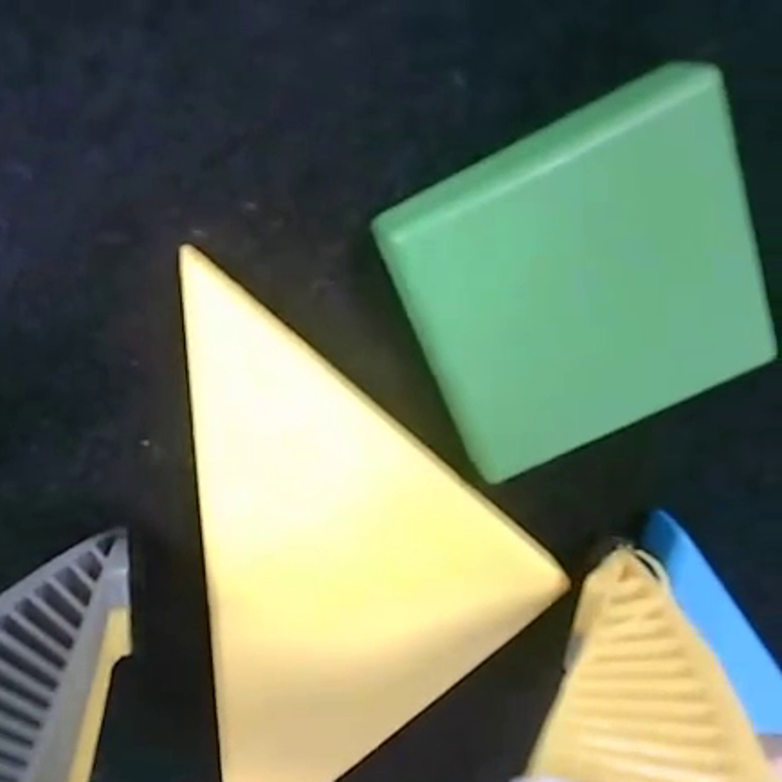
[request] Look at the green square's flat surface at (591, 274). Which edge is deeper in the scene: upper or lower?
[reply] the lower edge
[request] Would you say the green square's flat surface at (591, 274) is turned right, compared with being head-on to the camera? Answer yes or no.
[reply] yes
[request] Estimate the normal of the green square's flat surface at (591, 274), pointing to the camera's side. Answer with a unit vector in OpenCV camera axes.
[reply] [0.26, 0.37, -0.89]
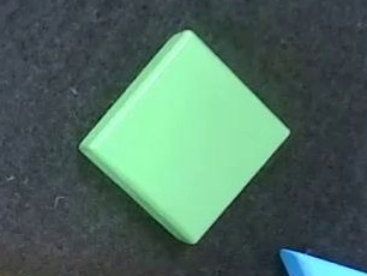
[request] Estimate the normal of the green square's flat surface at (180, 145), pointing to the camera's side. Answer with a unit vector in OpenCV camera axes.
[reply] [0.43, -0.01, -0.90]
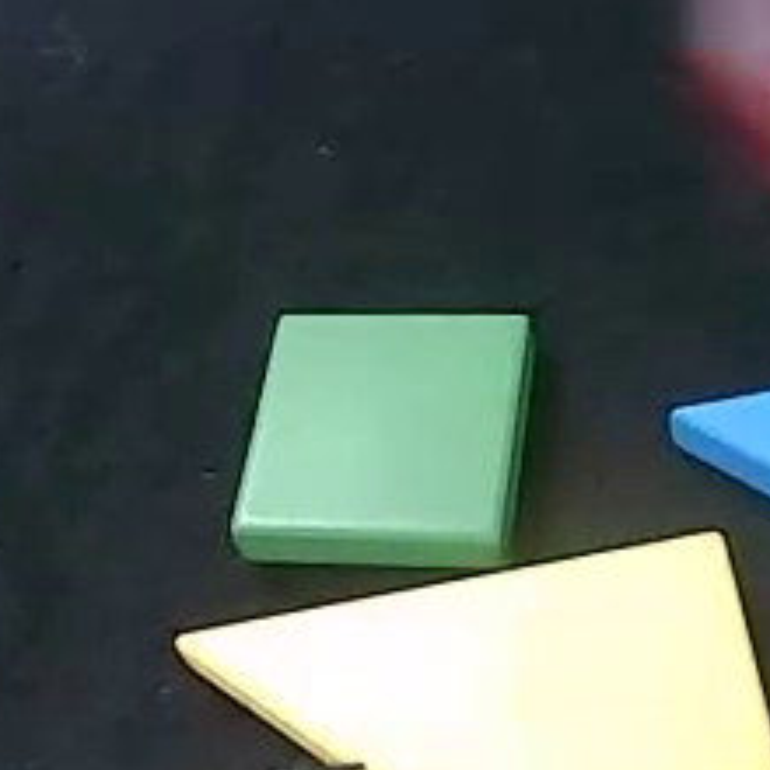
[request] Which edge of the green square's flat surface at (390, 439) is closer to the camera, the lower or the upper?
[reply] the lower edge
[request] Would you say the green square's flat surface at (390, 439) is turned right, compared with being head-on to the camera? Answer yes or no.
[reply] no
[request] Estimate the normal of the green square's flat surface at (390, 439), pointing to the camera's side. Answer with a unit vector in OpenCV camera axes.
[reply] [-0.20, -0.58, -0.79]
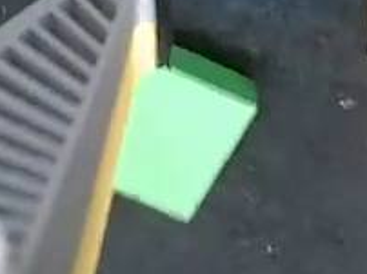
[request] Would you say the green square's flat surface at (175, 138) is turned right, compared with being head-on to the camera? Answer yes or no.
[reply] no
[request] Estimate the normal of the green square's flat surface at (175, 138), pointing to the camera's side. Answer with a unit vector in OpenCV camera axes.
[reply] [-0.13, 0.69, -0.71]
